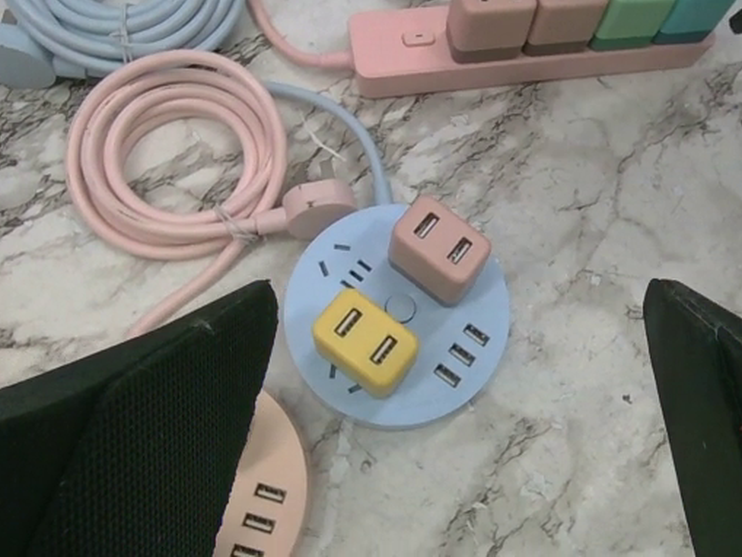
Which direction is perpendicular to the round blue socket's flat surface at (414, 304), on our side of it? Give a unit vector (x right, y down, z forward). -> (0.01, -0.26, -0.97)
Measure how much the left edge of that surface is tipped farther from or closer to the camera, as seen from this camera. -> closer by 4 degrees
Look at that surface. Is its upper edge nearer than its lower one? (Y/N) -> N
